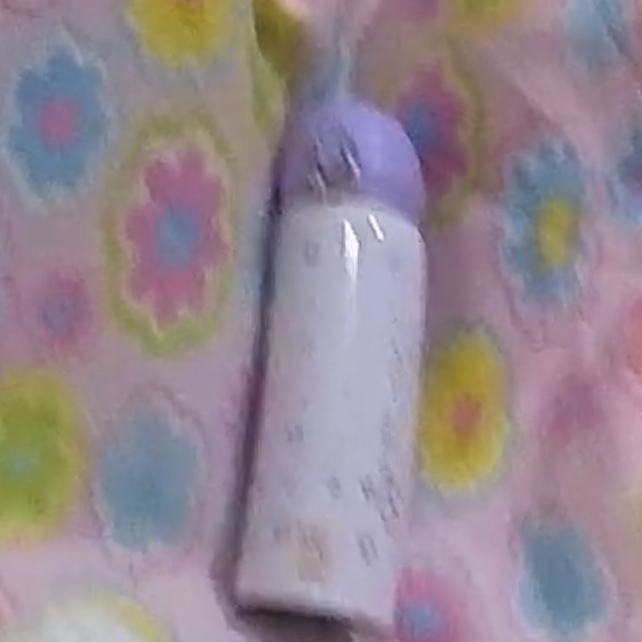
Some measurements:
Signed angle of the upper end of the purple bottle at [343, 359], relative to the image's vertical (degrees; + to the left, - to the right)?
-4

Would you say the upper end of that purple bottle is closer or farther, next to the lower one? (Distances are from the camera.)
farther

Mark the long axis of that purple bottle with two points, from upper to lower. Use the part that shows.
[347, 98] and [315, 619]

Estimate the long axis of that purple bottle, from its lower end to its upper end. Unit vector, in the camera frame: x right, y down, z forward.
x=0.09, y=-0.94, z=0.34

